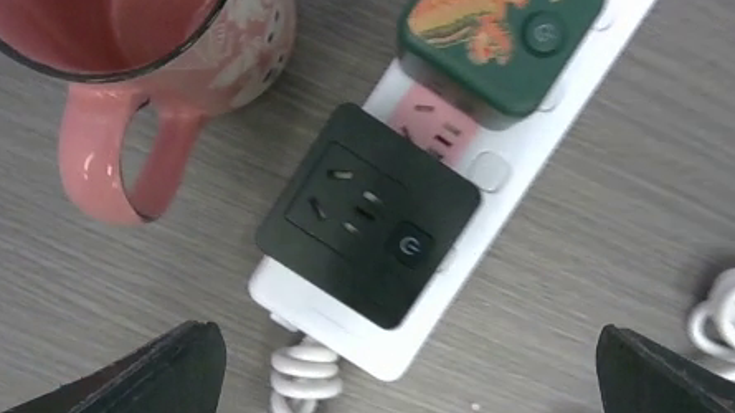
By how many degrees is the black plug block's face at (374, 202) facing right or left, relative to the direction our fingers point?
Right by 3°
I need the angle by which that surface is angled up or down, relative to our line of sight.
Down by 2°
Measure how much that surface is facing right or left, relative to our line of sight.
Left by 2°
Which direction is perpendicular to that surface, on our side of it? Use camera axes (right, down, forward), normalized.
x=-0.04, y=0.03, z=-1.00
